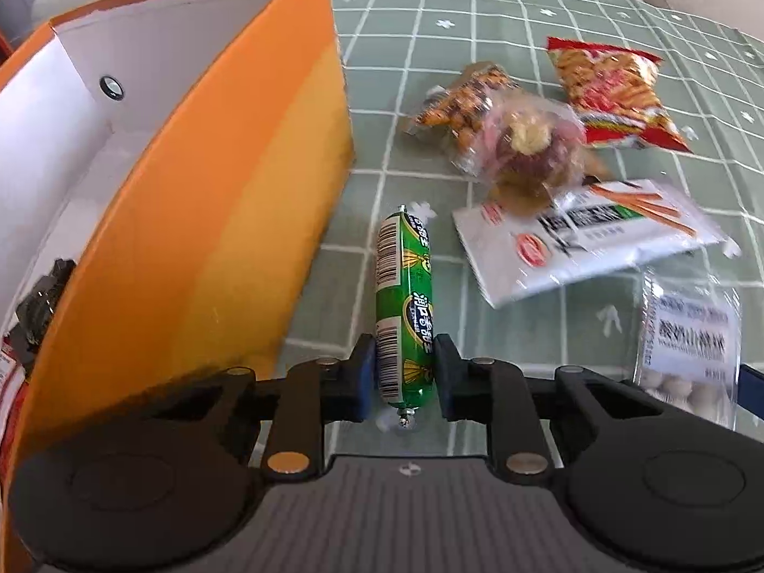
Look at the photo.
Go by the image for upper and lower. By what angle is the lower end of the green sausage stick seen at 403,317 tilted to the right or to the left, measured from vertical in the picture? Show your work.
Ends: lower 406,430; upper 401,202
Result: 1 degree right
